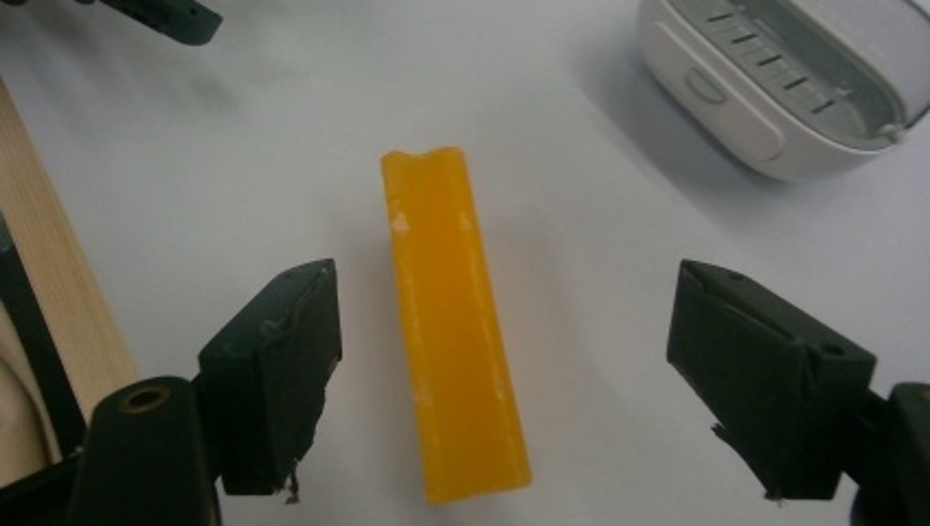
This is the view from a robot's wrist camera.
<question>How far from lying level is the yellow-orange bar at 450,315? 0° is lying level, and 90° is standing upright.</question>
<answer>5 deg</answer>
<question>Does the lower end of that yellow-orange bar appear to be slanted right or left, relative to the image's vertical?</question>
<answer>right</answer>
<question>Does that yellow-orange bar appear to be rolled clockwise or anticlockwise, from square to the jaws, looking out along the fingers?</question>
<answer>anticlockwise</answer>
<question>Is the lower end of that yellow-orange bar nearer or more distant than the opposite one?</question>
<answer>nearer</answer>
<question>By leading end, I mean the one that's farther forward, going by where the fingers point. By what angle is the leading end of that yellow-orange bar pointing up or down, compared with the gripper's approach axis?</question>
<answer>up by 57 deg</answer>
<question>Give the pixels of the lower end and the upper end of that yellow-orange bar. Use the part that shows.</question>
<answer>477,497 and 426,146</answer>
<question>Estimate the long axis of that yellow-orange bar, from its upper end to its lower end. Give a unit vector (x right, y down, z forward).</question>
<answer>x=0.15, y=0.95, z=-0.26</answer>
